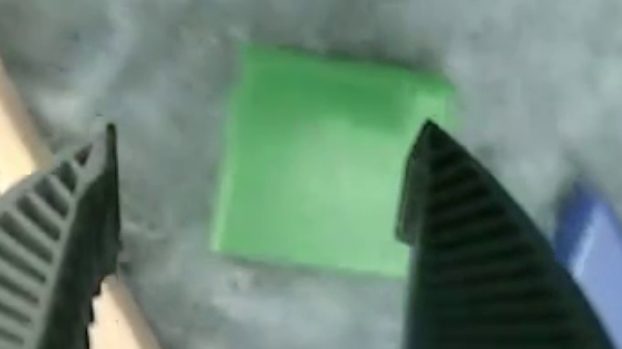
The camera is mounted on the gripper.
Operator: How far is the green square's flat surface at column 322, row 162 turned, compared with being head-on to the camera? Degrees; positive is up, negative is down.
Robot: -23
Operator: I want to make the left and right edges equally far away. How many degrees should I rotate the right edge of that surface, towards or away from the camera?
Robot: turn it towards the camera by 3 degrees
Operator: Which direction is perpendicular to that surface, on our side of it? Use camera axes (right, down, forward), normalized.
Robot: [0.03, 0.40, -0.92]
